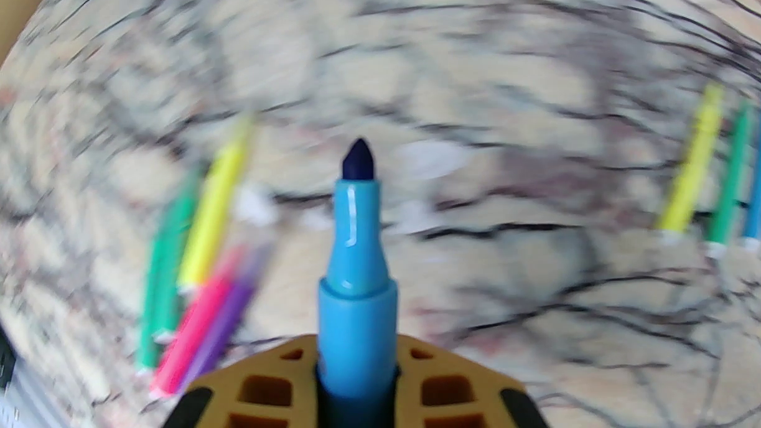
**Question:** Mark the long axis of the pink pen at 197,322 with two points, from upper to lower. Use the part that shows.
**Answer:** 240,243 and 157,397

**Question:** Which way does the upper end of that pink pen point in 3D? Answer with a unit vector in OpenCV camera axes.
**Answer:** x=0.44, y=-0.88, z=0.16

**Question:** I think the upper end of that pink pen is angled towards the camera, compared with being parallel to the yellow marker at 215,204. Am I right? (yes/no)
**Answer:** Yes

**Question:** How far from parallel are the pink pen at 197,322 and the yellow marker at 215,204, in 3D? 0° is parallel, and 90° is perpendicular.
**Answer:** 15°

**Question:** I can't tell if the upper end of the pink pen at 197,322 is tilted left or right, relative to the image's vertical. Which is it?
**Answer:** Right

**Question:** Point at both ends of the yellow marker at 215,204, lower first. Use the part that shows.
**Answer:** 188,294 and 246,113

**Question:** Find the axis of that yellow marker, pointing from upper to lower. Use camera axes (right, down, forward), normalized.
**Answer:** x=-0.20, y=0.95, z=-0.24

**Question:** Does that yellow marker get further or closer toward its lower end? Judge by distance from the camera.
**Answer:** Closer

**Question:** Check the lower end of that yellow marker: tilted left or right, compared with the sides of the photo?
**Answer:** Left

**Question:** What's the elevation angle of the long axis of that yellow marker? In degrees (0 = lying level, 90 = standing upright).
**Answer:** 4°

